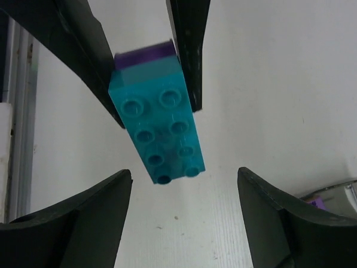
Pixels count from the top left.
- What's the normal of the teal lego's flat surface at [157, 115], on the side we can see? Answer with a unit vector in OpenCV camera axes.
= x=0.11, y=0.59, z=-0.80
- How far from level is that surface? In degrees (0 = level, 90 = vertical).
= 51°.
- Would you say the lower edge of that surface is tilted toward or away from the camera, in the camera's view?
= Away.
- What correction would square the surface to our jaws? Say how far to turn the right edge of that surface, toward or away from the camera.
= Turn it 9° toward the camera.
